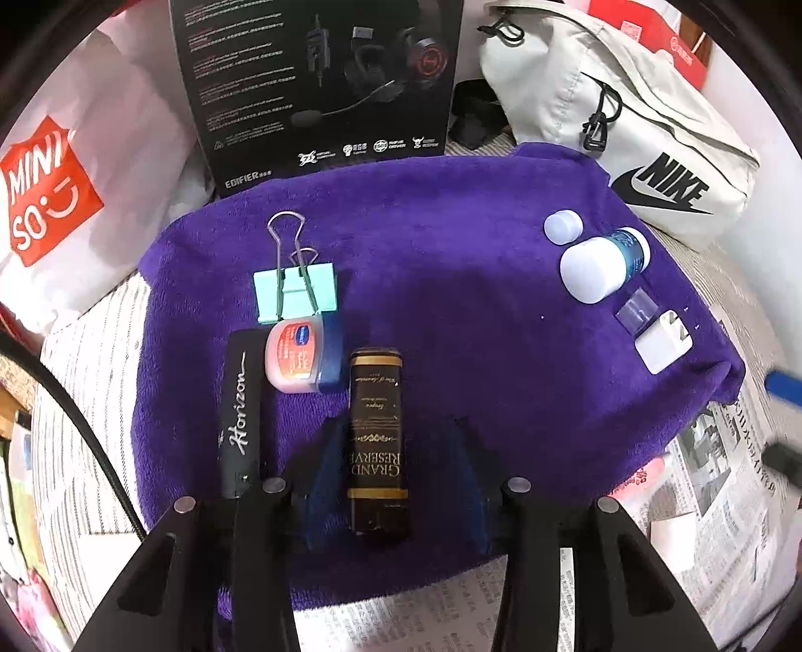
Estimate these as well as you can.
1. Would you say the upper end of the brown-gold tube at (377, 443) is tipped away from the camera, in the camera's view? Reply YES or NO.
YES
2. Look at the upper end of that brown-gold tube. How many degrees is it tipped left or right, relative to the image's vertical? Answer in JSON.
{"direction": "left", "degrees": 2}
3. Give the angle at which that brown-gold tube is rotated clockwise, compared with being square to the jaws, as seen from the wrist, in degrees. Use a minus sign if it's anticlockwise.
-3
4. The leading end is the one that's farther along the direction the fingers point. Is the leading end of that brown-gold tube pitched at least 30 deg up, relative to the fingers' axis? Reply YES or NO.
YES
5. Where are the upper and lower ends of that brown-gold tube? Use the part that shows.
(375, 348) and (380, 537)
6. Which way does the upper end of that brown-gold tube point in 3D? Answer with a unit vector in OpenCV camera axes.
x=-0.05, y=-0.84, z=0.54
